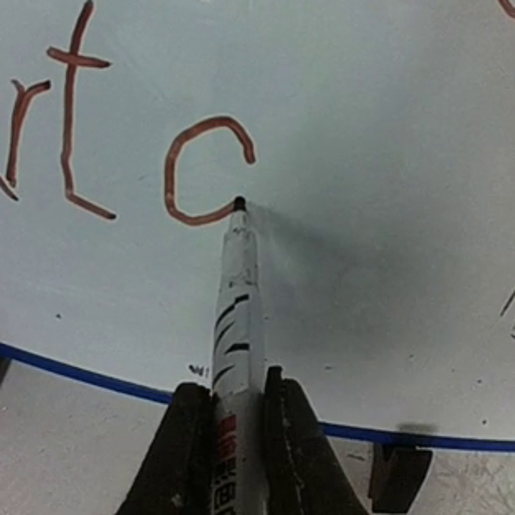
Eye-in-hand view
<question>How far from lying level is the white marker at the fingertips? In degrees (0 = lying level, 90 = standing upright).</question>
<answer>30°.</answer>
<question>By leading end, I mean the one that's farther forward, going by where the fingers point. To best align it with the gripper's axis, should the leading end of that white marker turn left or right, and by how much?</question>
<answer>Turn it left by 1°.</answer>
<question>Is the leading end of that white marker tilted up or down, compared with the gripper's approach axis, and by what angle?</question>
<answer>Down by 6°.</answer>
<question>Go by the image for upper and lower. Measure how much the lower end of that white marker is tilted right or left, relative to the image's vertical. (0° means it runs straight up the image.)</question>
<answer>0°.</answer>
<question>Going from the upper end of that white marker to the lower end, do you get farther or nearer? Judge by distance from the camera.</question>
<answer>Nearer.</answer>
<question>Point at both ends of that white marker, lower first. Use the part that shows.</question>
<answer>x=237, y=514 and x=238, y=198</answer>
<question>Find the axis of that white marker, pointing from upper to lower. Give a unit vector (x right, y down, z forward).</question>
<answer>[0.03, 0.56, -0.83]</answer>
